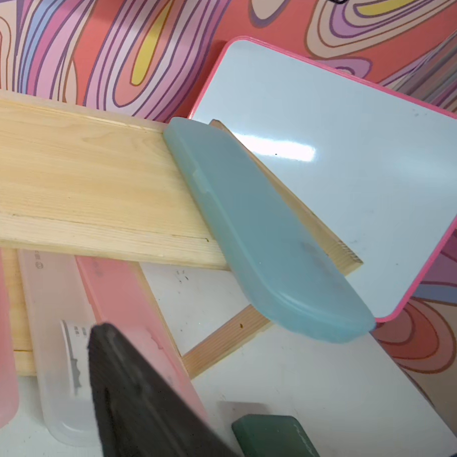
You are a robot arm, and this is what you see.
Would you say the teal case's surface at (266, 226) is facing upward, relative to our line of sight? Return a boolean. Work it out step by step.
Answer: Normal (right, down, forward): (0.56, -0.67, -0.50)
Result: True
